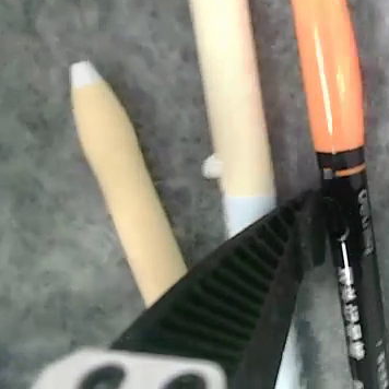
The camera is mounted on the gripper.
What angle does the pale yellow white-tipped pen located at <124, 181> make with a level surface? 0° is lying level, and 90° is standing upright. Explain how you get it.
Ends: upper <79, 62>; lower <167, 298>
Axis, lower to upper (right, down, forward): [-0.33, -0.93, -0.16]
Up: [-0.24, 0.24, -0.94]
Result: 1°

